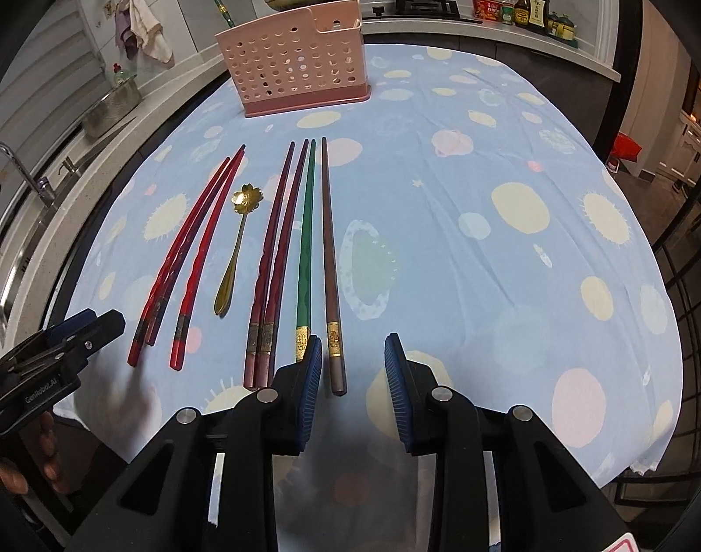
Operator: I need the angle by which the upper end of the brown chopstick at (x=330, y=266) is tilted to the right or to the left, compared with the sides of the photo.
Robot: left by 3 degrees
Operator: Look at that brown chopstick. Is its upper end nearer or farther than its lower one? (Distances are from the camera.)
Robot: farther
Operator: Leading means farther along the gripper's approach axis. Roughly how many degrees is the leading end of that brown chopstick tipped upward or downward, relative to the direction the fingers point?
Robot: up by 44 degrees
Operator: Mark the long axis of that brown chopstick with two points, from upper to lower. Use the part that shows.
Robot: (x=324, y=137) and (x=339, y=396)
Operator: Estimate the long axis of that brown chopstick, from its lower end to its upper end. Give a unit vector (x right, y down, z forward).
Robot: x=-0.09, y=-0.85, z=0.52
